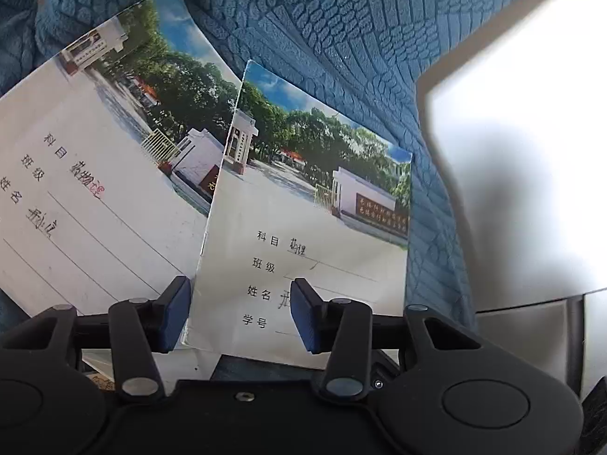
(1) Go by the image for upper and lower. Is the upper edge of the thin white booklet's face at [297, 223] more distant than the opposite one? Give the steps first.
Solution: Normal (right, down, forward): (0.61, -0.23, -0.76)
Result: Yep
